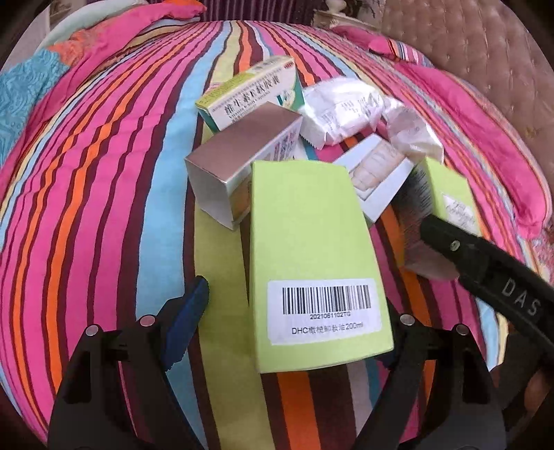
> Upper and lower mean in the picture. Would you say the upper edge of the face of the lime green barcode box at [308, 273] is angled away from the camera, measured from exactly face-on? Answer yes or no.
Yes.
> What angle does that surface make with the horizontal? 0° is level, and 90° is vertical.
2°.
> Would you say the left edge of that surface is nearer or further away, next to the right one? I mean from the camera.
Nearer.
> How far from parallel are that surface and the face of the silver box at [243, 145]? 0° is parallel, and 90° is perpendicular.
3°.
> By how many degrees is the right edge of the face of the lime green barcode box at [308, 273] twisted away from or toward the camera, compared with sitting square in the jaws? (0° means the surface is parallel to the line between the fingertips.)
6° away.
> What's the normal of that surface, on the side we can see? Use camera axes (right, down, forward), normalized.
[0.13, -0.51, -0.85]
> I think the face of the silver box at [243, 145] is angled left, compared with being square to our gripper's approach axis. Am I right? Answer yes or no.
No.
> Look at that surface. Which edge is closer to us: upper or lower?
Lower.
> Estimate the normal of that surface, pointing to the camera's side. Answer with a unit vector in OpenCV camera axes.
[0.14, -0.46, -0.88]
